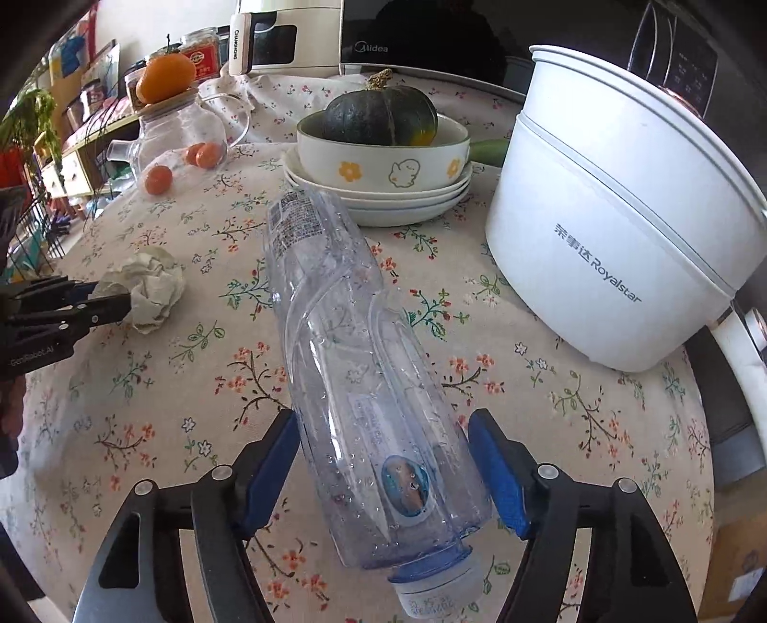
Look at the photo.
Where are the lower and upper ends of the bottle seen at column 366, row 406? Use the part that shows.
column 454, row 613 and column 294, row 189
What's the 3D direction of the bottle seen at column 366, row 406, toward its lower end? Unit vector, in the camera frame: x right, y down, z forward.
(0.35, 0.75, -0.56)
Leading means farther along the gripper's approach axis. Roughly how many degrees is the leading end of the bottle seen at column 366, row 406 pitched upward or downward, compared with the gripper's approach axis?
44° up
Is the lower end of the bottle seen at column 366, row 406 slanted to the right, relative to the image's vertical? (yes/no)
yes
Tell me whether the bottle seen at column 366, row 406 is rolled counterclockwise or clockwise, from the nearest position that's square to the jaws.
CCW
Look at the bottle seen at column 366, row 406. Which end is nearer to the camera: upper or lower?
lower
